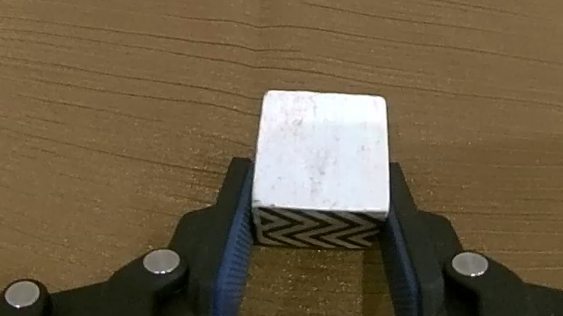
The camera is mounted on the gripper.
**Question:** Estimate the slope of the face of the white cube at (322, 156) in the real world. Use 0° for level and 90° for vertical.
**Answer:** 2 degrees.

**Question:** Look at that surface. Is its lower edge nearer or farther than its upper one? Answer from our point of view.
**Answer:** Nearer.

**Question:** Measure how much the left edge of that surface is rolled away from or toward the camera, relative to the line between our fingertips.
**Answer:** Toward the camera by 3 degrees.

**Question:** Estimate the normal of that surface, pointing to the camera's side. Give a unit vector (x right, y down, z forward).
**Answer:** [-0.02, -0.42, -0.91]

